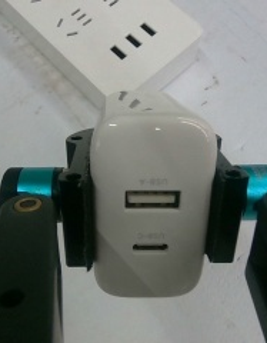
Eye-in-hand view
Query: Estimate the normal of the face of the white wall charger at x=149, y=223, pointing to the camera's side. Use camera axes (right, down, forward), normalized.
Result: [0.02, 0.35, -0.94]
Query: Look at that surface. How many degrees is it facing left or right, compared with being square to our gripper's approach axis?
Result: 2° left
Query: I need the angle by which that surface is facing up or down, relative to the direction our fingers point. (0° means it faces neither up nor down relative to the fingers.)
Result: 2° down
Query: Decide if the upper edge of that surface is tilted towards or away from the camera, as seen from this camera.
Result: Towards
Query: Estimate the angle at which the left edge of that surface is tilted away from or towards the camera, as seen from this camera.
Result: 4° towards
